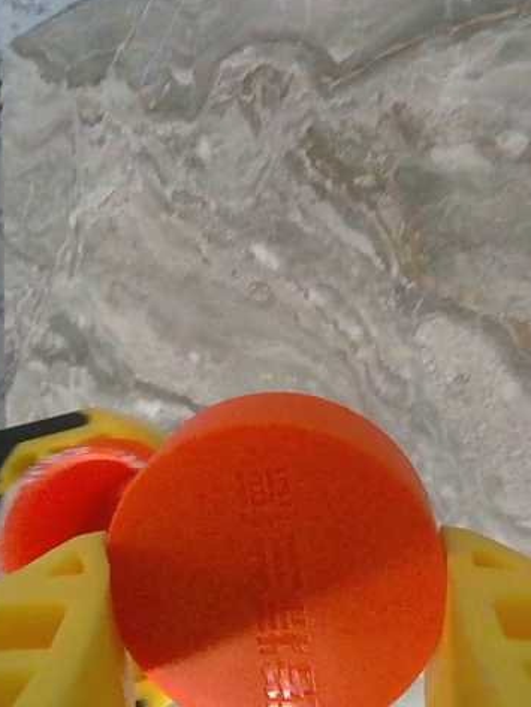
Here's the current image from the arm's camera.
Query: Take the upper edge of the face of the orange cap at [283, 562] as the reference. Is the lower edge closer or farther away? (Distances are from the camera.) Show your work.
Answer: Normal (right, down, forward): x=-0.10, y=0.12, z=-0.99
Result: farther away
